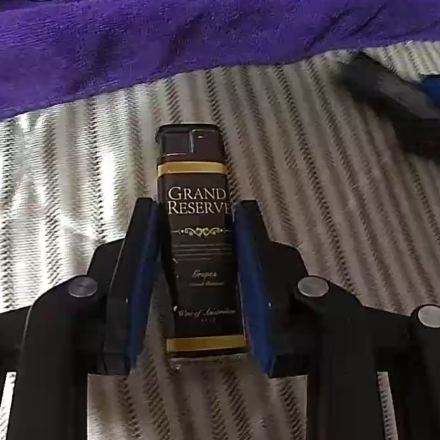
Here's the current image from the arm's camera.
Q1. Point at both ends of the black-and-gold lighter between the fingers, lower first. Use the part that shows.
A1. column 207, row 357 and column 190, row 123

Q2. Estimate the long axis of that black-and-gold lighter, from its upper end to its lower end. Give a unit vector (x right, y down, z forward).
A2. [0.09, 0.96, -0.27]

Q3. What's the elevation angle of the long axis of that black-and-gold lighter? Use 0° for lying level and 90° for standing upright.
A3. 0 deg.

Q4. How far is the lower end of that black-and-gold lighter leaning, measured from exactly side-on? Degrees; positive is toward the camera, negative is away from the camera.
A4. 14

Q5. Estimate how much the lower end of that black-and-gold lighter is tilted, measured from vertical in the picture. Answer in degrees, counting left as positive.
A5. -4

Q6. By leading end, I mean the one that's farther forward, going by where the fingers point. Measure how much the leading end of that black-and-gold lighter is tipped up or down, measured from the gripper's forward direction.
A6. 43 deg up.

